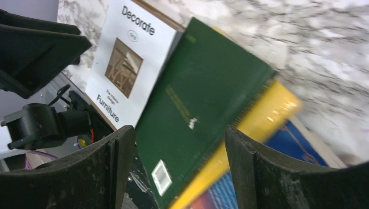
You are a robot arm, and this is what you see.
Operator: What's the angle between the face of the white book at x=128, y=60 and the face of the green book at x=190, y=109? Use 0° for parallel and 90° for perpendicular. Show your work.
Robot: Normal (right, down, forward): x=-0.58, y=0.13, z=-0.81
Other normal: x=-0.74, y=-0.14, z=-0.66
Result: 20°
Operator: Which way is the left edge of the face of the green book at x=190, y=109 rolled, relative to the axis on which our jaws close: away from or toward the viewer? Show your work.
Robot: Normal (right, down, forward): x=-0.74, y=-0.14, z=-0.66
Line between the fingertips: x=1.00, y=-0.01, z=-0.01
Result: away from the viewer
